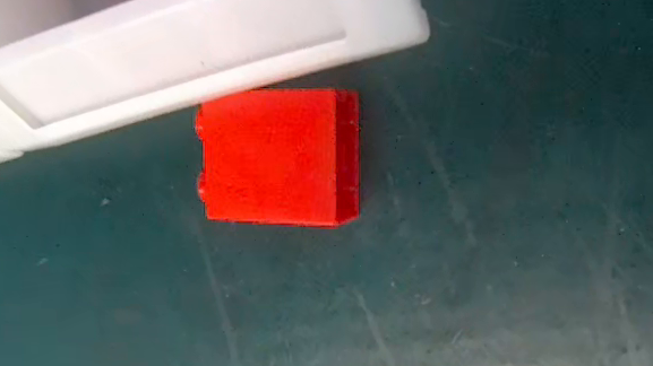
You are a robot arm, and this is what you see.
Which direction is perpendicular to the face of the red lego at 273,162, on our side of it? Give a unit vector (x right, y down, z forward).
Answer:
x=-0.39, y=0.07, z=-0.92
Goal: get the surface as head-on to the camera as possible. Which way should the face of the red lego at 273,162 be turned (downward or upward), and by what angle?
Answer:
turn it up by 3 degrees
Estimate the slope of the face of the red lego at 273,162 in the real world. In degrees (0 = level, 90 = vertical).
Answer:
2 degrees
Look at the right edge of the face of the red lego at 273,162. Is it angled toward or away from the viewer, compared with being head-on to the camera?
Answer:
toward
